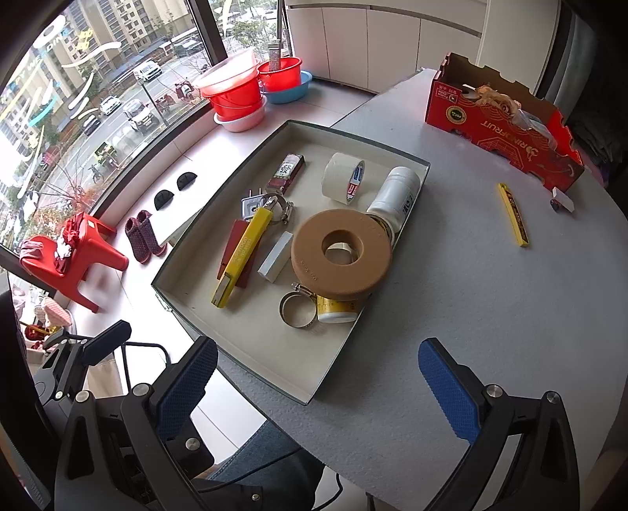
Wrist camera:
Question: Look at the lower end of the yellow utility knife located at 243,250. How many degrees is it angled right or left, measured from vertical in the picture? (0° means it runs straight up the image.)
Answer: 28 degrees left

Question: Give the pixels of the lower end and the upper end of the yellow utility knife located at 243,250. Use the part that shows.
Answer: 215,306 and 274,196

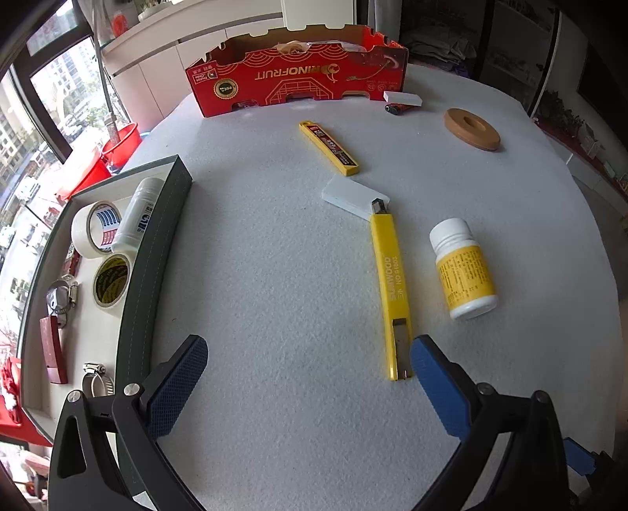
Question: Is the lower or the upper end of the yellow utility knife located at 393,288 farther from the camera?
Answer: upper

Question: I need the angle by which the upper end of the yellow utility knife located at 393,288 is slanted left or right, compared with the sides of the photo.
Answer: 7 degrees left

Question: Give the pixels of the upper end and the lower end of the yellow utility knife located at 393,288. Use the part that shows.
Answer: 378,198 and 399,379

